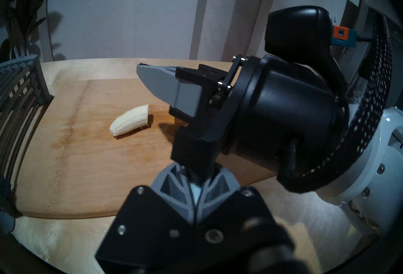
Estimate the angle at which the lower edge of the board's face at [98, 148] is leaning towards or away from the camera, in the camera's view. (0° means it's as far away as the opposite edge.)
towards the camera by 41°
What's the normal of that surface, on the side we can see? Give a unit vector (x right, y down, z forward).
(0.19, -0.68, -0.71)
